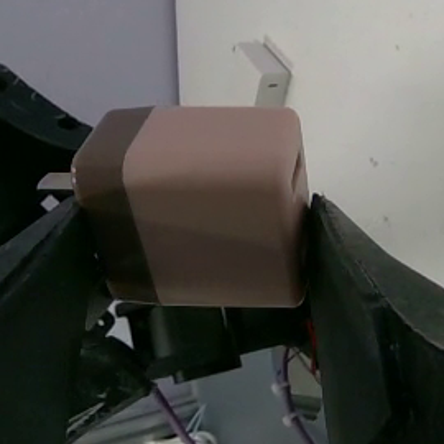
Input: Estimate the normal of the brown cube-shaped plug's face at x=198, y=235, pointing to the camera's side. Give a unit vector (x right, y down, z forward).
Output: x=-0.13, y=0.64, z=-0.76
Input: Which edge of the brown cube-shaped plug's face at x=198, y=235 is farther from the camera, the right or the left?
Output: the left edge
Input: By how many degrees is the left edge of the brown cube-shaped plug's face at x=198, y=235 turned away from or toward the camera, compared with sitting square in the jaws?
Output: 7 deg away from the camera
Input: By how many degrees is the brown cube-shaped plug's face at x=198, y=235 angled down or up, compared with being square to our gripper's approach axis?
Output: 18 deg up
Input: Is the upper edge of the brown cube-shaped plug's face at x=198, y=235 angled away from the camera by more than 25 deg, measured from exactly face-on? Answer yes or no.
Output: no
